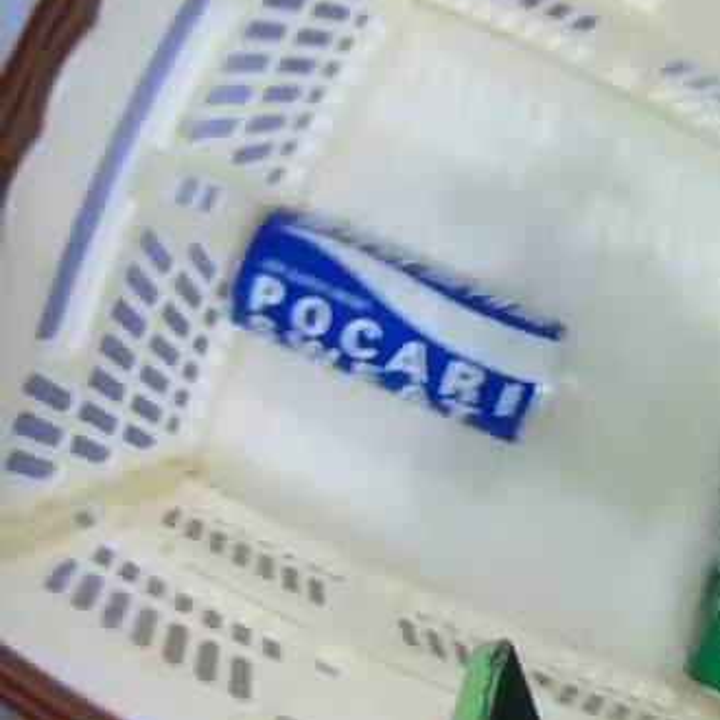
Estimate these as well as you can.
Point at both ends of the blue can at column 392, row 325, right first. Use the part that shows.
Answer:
column 543, row 394 and column 242, row 256
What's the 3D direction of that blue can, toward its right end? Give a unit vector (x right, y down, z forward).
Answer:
x=0.90, y=0.41, z=-0.14
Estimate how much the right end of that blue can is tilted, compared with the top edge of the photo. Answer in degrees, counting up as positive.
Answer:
-25
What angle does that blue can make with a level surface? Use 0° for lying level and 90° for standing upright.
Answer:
5 degrees.
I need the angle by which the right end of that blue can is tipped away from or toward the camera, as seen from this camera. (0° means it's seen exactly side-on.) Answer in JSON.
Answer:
{"direction": "toward", "degrees": 7}
